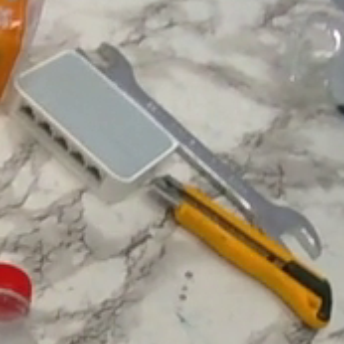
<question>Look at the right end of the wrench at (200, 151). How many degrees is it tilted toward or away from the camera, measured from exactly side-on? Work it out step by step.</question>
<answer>Ends: right (314, 260); left (85, 44)
Axis, left to right (right, down, forward): x=0.71, y=0.68, z=-0.18
Result: 10 degrees toward</answer>
